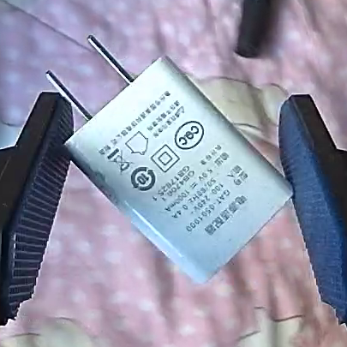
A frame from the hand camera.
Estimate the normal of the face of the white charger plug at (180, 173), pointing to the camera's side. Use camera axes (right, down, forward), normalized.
(0.06, 0.12, -0.99)

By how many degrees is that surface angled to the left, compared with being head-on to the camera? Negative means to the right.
-4

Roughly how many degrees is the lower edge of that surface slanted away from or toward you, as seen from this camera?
7 degrees away from me

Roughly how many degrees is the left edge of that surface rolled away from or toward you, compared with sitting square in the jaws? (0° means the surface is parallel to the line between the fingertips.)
2 degrees toward me

